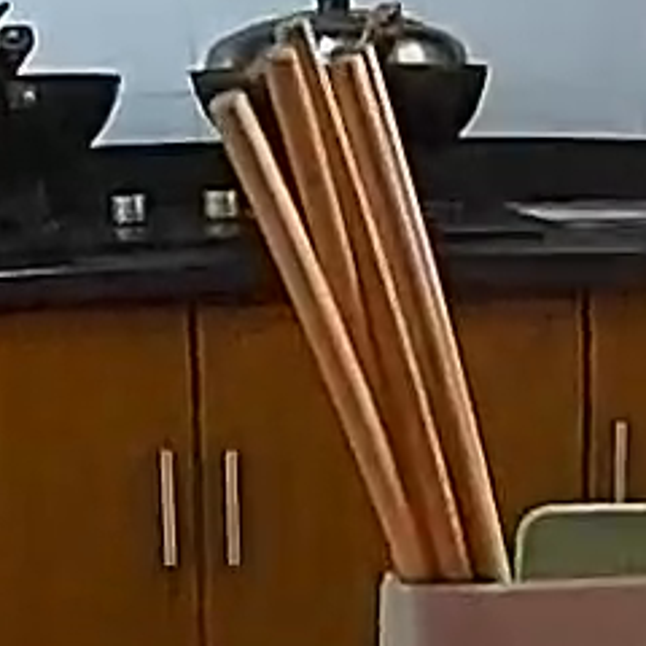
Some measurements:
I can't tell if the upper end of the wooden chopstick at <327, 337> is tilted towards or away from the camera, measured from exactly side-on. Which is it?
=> towards
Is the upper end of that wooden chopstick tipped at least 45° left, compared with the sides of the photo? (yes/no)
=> no
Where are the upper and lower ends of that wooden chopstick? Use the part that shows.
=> <226, 93> and <420, 585>
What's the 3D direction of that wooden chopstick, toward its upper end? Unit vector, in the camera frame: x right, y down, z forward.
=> [-0.32, -0.82, -0.47]
